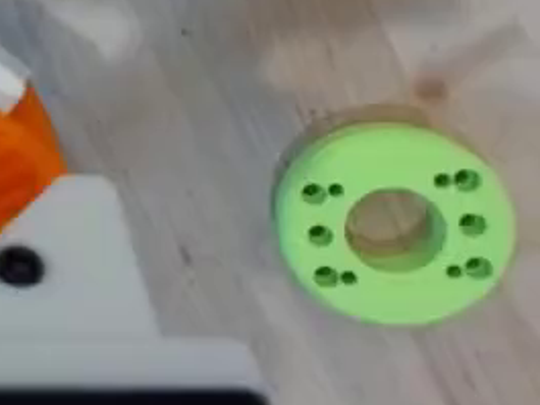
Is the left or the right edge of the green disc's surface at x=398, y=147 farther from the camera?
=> right
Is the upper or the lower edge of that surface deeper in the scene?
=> lower
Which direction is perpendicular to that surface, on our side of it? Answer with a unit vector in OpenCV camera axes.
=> [0.14, 0.27, -0.95]
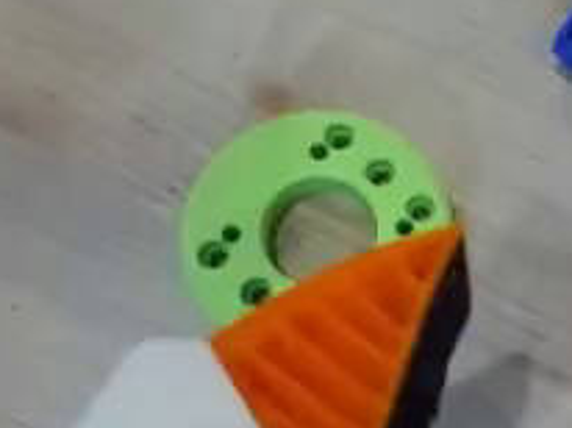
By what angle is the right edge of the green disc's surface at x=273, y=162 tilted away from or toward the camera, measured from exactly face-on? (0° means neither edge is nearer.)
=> 9° toward
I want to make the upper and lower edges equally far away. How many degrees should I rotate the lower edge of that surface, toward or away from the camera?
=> turn it 18° away from the camera
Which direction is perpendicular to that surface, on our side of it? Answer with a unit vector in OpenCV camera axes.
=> [-0.15, -0.25, -0.96]
